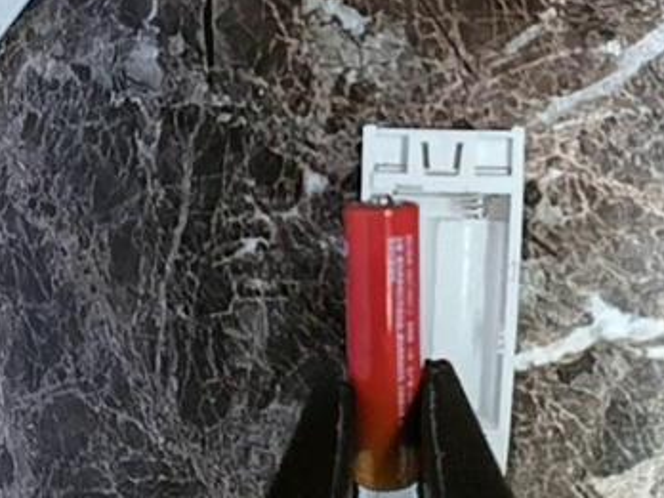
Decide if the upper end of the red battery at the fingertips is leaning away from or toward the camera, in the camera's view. toward the camera
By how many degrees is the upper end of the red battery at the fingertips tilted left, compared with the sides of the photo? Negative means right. 0
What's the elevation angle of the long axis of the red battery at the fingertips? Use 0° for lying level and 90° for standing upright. 1 degree
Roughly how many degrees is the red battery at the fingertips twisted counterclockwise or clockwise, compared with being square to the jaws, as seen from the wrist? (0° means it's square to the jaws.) 1 degree clockwise
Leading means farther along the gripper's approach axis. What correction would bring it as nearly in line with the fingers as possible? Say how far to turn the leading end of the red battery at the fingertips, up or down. turn it 55 degrees down
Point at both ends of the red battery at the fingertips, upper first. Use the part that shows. (381, 197) and (383, 489)
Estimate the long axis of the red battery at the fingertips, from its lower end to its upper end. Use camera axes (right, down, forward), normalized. (0.00, -0.99, -0.12)
